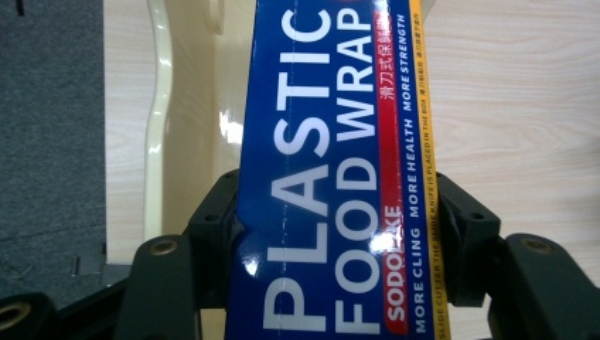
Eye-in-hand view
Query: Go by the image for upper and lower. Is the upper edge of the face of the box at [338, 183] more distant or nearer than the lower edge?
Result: more distant
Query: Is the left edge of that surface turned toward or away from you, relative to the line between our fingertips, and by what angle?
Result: away by 1 deg
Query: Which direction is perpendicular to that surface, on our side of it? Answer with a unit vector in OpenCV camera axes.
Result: [-0.01, -0.27, -0.96]
